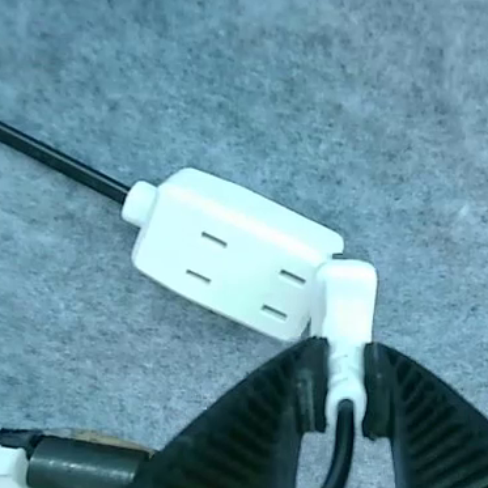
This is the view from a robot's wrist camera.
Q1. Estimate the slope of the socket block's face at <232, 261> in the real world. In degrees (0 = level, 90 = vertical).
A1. 3°

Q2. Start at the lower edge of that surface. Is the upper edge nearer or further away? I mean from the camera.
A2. nearer

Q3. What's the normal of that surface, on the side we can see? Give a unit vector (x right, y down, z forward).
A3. (-0.20, 0.37, -0.91)

